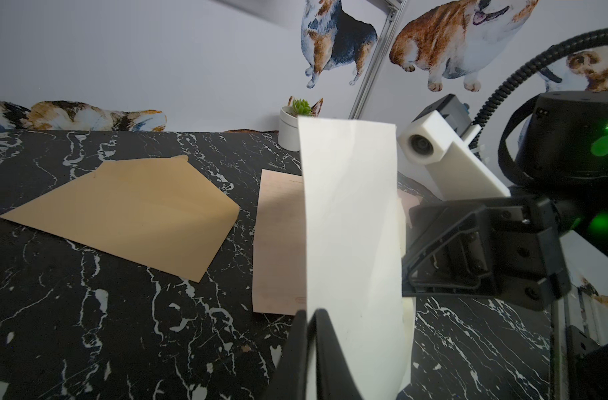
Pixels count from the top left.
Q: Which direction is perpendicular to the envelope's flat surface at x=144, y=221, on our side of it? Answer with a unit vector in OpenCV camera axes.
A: (0.29, -0.77, -0.56)
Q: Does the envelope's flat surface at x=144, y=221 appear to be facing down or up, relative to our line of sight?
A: Up.
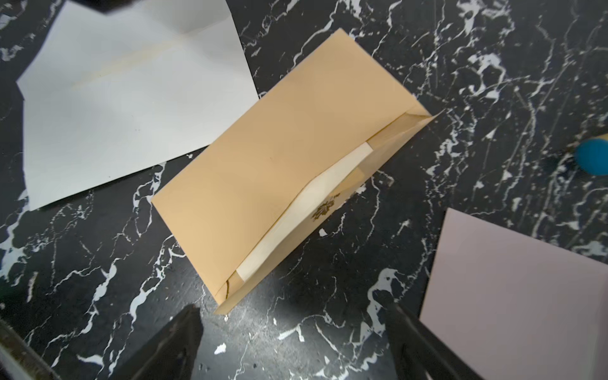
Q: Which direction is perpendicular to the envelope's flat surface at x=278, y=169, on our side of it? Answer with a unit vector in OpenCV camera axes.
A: (-0.03, -0.19, -0.98)
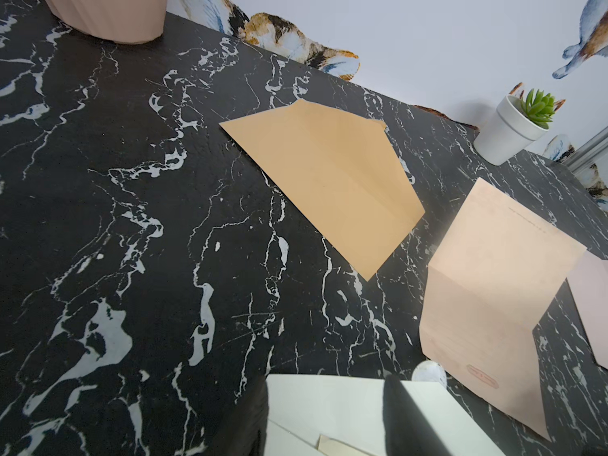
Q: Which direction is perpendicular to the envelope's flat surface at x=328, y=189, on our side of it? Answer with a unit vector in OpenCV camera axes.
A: (0.30, -0.56, -0.77)
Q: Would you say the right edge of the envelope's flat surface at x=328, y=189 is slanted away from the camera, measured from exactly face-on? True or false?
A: True.
